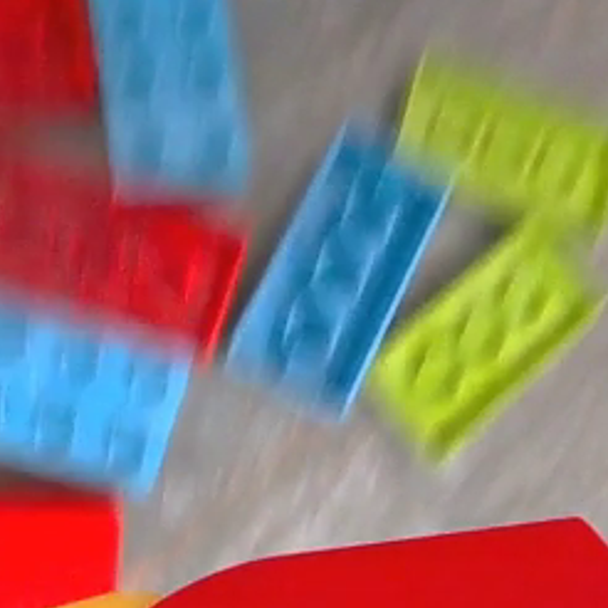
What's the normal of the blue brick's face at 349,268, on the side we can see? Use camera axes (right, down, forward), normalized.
(0.20, -0.10, -0.98)
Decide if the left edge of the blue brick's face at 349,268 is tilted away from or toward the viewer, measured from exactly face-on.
toward the viewer
